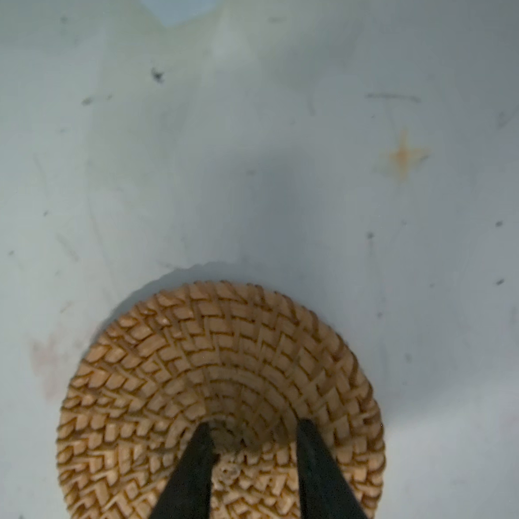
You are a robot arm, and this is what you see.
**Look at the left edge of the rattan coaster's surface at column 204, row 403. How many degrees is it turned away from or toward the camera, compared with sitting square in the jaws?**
0°.

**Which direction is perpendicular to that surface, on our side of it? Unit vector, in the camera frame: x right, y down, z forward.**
x=0.03, y=0.02, z=-1.00

